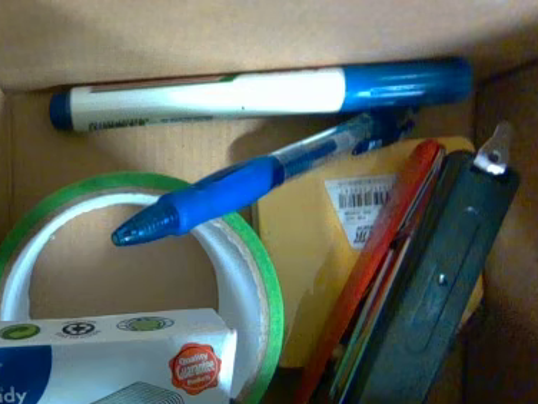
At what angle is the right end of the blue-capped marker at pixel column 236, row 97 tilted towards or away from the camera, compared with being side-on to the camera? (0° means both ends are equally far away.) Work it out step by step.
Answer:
Ends: right column 472, row 79; left column 50, row 111
Axis, left to right (right, down, forward): x=0.99, y=-0.02, z=0.16
Result: 7 degrees away
